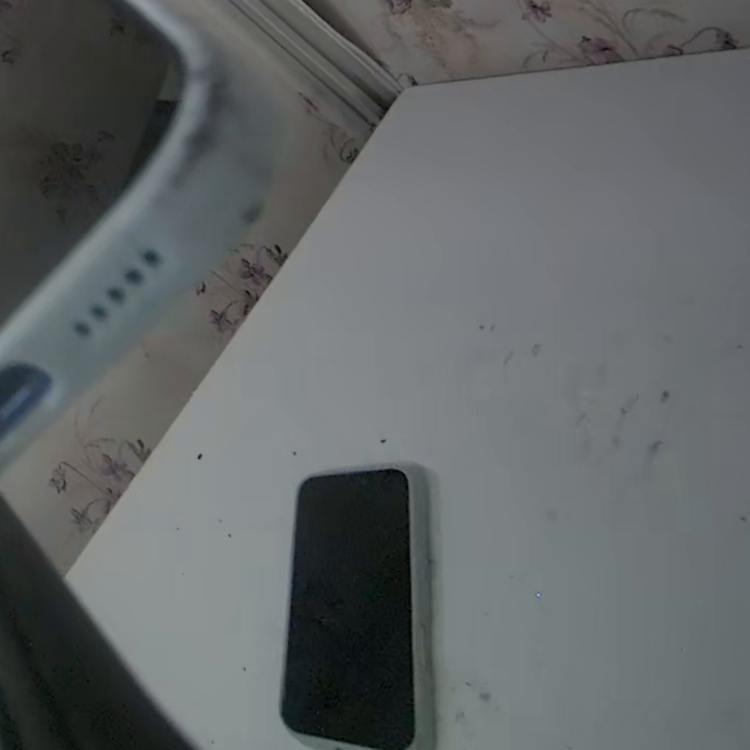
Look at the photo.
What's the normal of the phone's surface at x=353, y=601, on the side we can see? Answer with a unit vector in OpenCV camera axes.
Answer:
(-0.56, -0.54, -0.63)
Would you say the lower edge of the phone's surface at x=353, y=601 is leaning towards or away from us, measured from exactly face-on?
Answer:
towards
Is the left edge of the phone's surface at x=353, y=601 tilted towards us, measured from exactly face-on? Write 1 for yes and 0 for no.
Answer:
0
